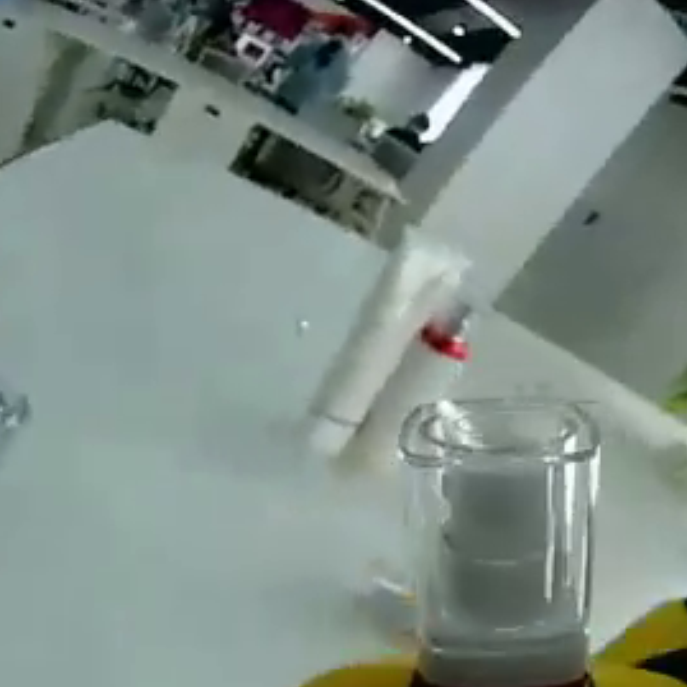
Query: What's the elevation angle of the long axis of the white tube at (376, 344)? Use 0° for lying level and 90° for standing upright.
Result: 88°
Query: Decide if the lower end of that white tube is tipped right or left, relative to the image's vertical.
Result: left
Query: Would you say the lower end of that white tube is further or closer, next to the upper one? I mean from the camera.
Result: further
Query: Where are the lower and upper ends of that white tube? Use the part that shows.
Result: (315, 449) and (441, 242)
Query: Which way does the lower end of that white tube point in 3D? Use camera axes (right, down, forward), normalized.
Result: (-0.47, 0.81, 0.34)
